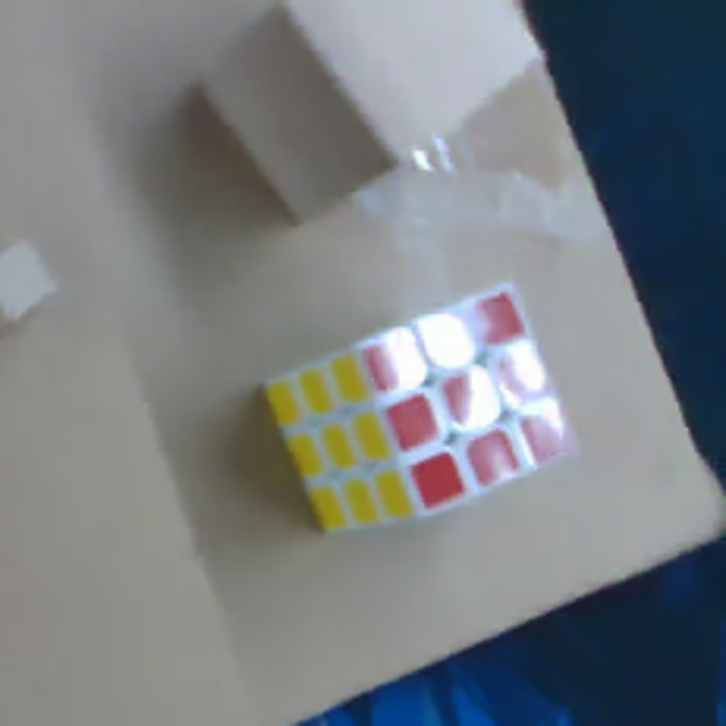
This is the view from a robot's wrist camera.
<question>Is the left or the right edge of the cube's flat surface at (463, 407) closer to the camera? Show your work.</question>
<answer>Normal (right, down, forward): x=0.50, y=-0.21, z=-0.84
Result: left</answer>
